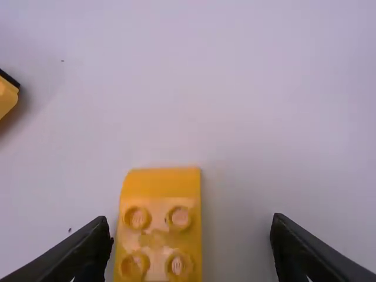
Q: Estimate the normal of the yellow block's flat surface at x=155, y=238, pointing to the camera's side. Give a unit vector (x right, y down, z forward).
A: [-0.04, -0.34, -0.94]
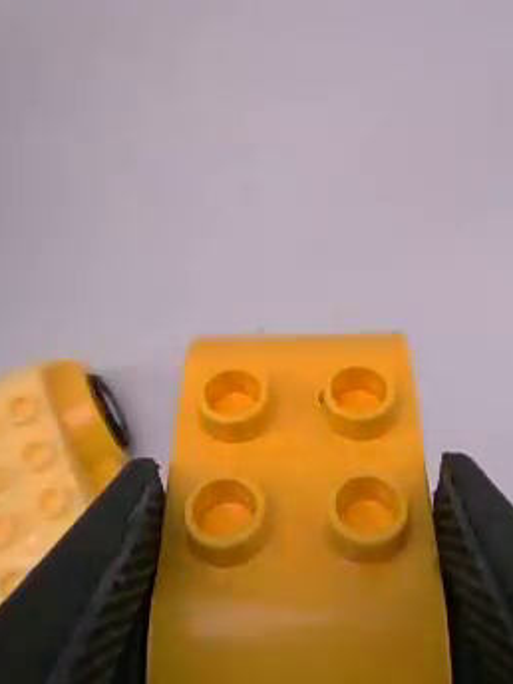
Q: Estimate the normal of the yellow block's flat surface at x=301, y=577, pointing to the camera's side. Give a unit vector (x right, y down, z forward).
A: [-0.05, -0.59, -0.81]
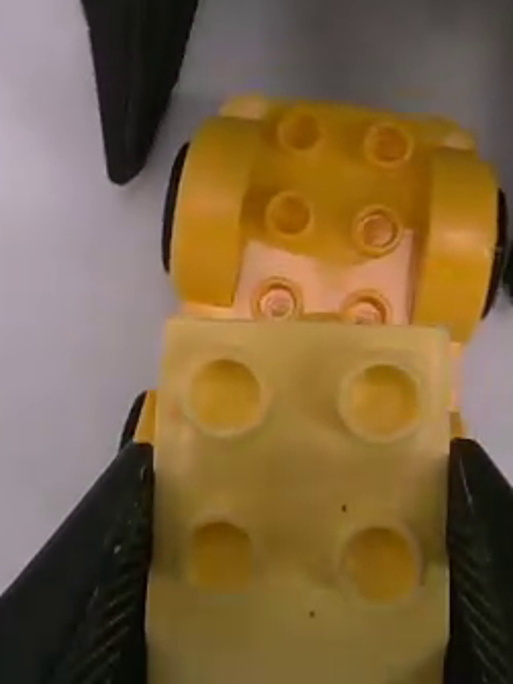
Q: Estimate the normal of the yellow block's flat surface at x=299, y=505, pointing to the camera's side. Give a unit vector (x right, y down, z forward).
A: [-0.04, 0.00, -1.00]
